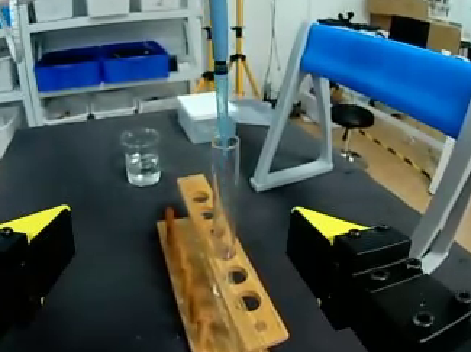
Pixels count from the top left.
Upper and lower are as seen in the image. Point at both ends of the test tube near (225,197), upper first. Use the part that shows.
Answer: (224,136) and (224,258)
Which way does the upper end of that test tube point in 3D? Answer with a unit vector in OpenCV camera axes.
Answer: [0.01, -0.80, -0.60]
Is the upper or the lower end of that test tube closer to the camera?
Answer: the upper end
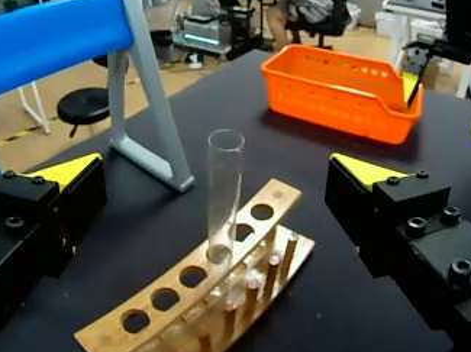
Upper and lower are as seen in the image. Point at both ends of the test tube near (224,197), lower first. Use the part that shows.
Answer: (220,264) and (228,129)
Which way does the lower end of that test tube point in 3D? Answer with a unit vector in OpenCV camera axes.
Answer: [-0.05, 0.73, 0.68]
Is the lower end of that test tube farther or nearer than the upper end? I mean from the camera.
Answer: farther
